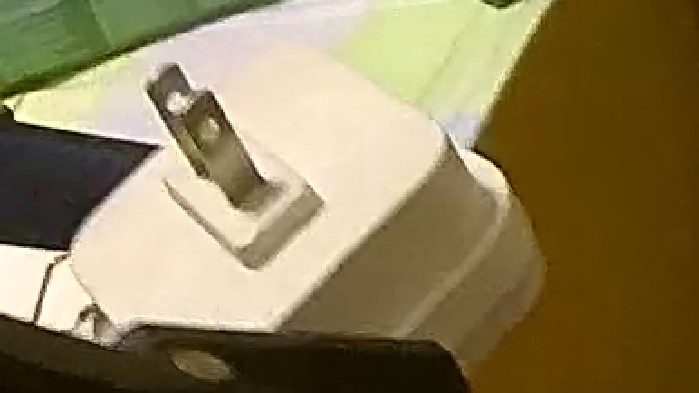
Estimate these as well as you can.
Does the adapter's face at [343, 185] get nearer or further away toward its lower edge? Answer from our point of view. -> nearer
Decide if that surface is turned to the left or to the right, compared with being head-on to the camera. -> left
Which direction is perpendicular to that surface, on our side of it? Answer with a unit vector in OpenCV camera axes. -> (-0.44, -0.65, -0.62)
